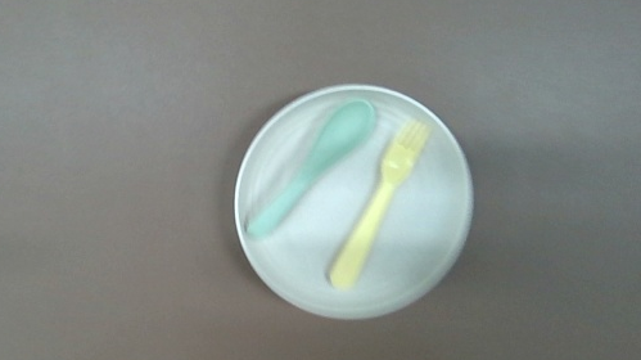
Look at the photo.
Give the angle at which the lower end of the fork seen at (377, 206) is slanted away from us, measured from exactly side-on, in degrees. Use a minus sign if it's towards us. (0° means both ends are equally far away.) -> 0
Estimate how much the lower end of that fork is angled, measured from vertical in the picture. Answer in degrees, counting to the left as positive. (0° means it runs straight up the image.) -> 26
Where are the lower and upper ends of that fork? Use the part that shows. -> (337, 288) and (419, 121)
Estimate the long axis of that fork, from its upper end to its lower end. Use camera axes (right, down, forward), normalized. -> x=-0.42, y=0.91, z=0.00
